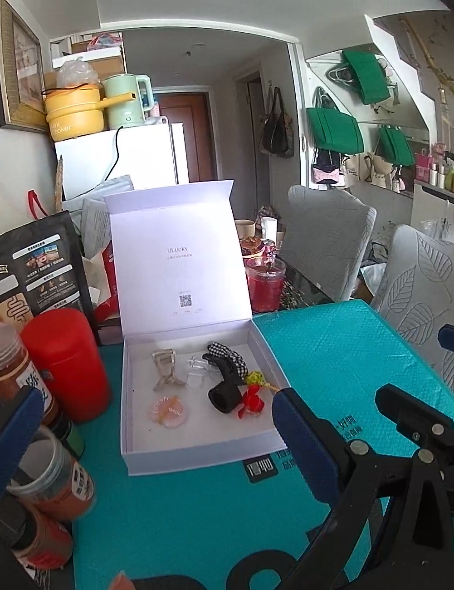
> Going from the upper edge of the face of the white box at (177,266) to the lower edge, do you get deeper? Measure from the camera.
no
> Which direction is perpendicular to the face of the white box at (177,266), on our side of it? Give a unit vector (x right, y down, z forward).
(0.21, -0.13, -0.97)
